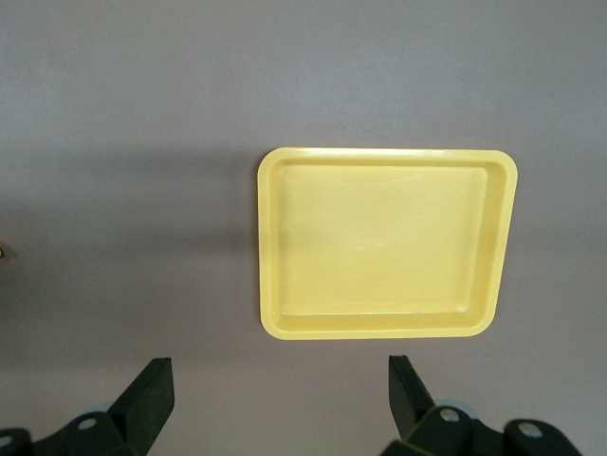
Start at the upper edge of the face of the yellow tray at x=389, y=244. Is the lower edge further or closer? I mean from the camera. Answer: further
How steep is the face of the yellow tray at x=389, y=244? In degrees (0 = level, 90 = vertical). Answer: 0 degrees
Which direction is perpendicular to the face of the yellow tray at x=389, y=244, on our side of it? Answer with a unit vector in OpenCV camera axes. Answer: (0.04, 0.26, -0.96)
